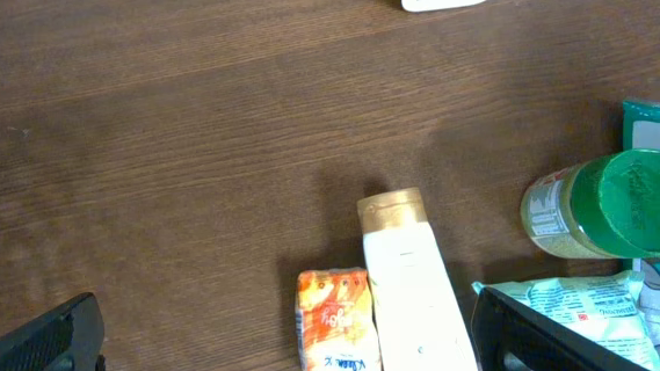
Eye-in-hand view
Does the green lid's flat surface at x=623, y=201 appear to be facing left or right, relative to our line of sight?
right
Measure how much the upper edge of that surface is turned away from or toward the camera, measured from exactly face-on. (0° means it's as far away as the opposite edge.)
away by 12°
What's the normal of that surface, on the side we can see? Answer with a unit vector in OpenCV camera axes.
(0.09, -0.18, -0.98)
